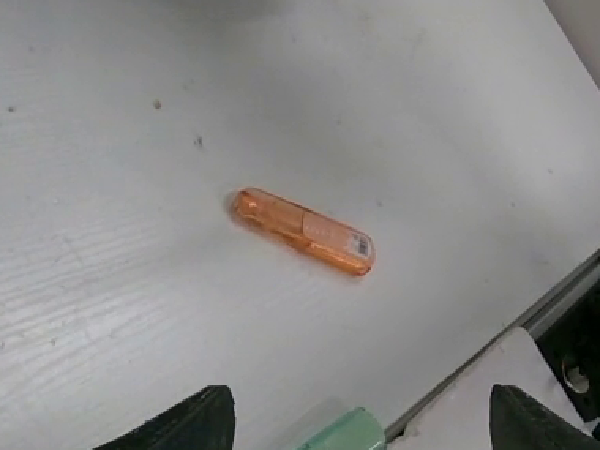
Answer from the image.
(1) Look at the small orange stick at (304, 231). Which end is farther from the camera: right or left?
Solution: Right.
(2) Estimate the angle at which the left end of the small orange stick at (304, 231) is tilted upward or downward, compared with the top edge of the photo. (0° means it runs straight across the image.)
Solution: 25 deg up.
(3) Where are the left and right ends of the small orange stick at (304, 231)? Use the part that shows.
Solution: (232, 197) and (373, 263)
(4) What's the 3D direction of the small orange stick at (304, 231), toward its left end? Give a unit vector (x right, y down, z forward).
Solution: (-0.88, -0.41, -0.23)
